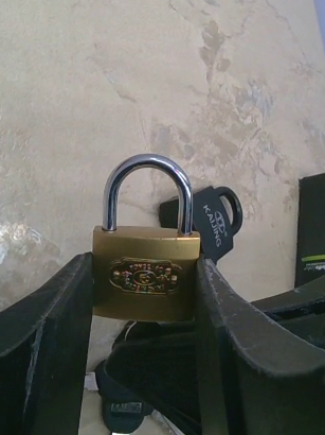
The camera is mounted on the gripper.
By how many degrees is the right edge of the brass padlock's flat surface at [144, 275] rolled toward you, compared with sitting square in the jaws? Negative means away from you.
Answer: 3
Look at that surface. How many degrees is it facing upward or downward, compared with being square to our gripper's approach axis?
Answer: 38 deg up
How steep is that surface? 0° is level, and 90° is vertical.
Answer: 52 deg
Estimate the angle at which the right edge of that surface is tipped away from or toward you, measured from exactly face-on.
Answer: 6 deg toward
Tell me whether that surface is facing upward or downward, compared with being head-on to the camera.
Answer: Down
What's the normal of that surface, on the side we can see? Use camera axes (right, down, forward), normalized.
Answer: (-0.05, 0.21, -0.98)
